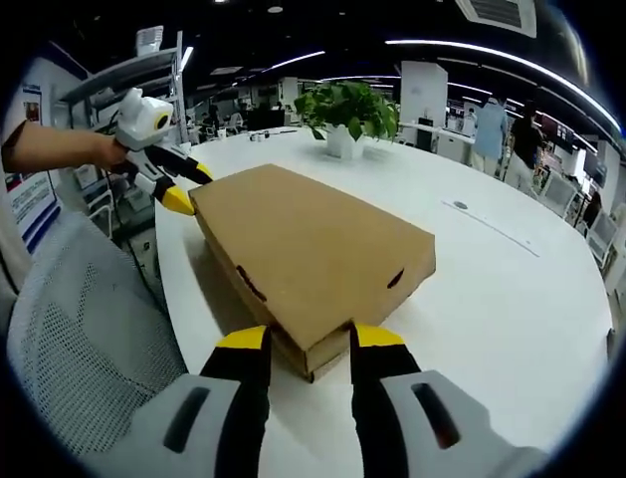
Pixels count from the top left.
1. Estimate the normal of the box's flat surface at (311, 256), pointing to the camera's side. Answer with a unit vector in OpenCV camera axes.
[-0.03, -0.79, -0.61]
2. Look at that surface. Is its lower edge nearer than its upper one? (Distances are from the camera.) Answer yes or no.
yes
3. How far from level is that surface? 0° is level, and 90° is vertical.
1 degree
